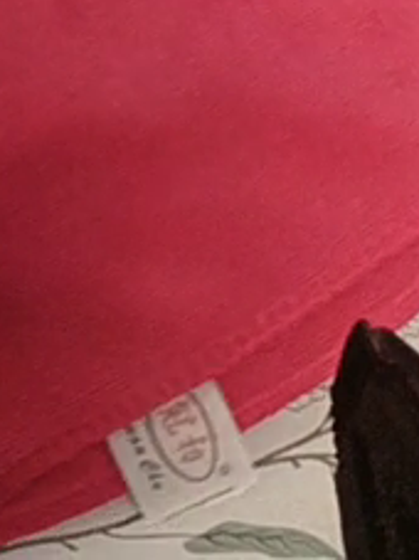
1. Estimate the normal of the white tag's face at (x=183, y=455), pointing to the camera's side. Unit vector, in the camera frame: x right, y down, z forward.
[0.24, 0.18, -0.95]
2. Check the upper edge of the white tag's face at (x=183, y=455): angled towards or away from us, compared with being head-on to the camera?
towards
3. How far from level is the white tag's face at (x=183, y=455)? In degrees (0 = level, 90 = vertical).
15°
